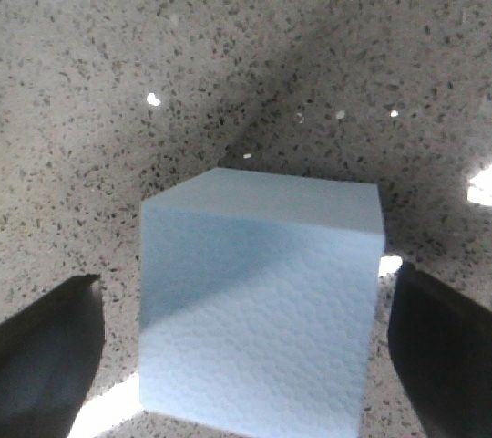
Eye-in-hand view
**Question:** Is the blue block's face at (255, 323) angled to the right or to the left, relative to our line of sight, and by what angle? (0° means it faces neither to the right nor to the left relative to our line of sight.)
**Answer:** 16 degrees left

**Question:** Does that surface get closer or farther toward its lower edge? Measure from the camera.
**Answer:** Farther

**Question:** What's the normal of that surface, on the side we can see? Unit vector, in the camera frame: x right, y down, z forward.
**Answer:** (-0.26, 0.22, -0.94)

